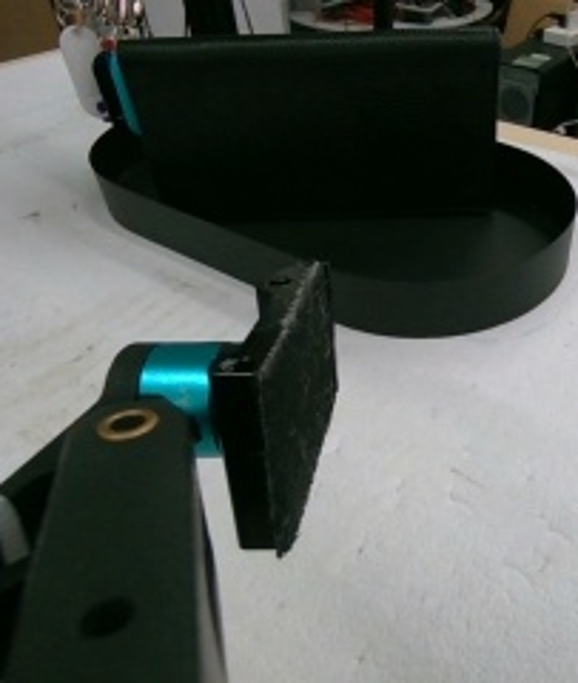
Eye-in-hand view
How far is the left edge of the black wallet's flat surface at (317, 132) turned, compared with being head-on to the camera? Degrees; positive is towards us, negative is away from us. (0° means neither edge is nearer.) -8
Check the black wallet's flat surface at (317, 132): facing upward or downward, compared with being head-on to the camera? Downward
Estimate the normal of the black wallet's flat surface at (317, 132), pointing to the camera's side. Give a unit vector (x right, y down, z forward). [-0.15, 0.61, -0.78]
